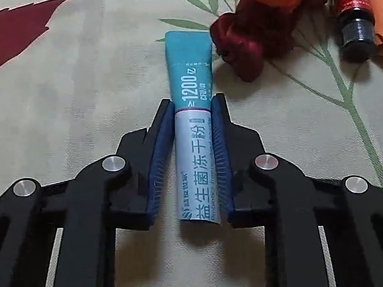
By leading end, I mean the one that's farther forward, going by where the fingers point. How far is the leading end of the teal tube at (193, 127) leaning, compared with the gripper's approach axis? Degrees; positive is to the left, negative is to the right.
2
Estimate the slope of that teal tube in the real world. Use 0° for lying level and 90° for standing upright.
2 degrees.
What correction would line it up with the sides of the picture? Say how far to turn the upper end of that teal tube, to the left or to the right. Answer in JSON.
{"turn": "right", "degrees": 2}
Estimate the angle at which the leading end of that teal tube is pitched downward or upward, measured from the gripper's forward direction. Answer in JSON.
{"direction": "up", "degrees": 32}
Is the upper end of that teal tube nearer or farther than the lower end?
Farther.
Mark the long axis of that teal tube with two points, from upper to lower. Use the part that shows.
(189, 30) and (197, 224)
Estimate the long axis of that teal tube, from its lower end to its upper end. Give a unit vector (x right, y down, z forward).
(-0.03, -0.93, 0.36)
